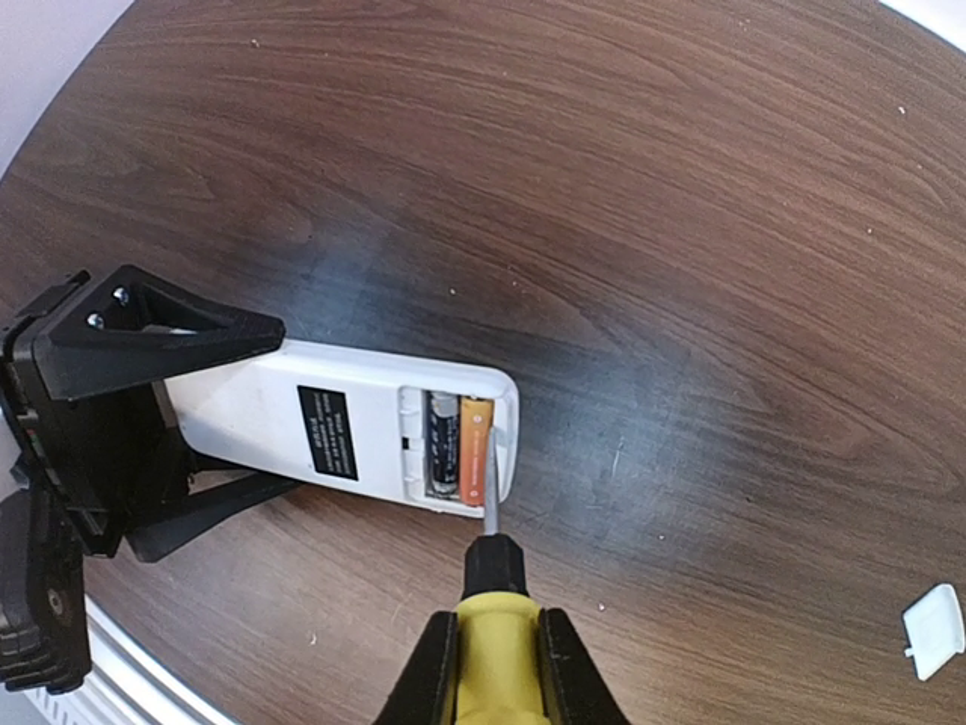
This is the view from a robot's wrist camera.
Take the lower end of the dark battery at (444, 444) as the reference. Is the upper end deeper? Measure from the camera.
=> No.
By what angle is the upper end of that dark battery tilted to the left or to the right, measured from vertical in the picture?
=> 0°.
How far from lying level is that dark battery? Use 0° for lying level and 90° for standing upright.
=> 45°.
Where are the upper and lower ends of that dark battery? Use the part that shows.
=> (444, 391) and (444, 496)
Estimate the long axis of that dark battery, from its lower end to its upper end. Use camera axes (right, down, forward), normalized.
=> x=0.05, y=-0.85, z=-0.52
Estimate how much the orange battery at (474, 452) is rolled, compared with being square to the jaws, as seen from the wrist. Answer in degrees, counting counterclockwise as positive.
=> -5
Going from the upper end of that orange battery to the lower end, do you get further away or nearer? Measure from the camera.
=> Further away.
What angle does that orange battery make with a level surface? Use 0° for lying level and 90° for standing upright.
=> 43°.
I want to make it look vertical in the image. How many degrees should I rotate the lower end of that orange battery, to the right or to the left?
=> Turn it right by 3°.
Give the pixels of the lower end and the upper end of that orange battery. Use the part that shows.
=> (471, 505) and (477, 398)
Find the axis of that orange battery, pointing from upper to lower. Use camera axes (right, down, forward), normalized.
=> x=-0.05, y=0.87, z=0.49
